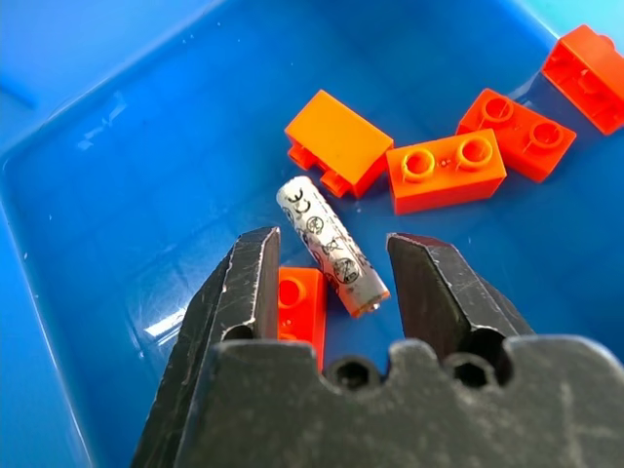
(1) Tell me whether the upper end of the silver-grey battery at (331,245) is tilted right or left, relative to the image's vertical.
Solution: left
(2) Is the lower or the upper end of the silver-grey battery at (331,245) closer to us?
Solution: lower
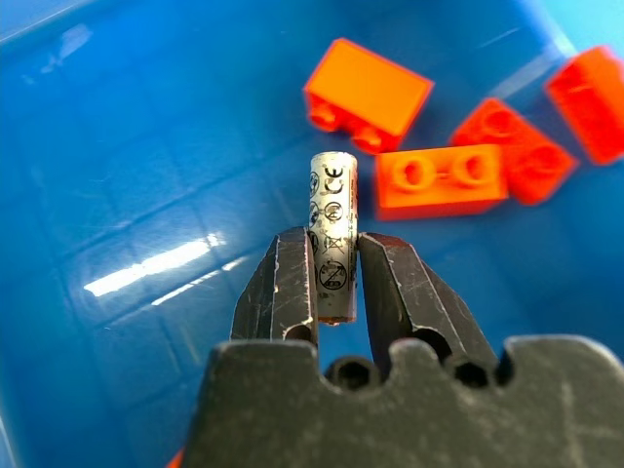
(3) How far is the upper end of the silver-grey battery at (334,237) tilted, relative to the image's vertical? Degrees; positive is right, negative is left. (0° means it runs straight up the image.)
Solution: -1
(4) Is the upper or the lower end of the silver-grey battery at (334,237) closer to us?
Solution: lower
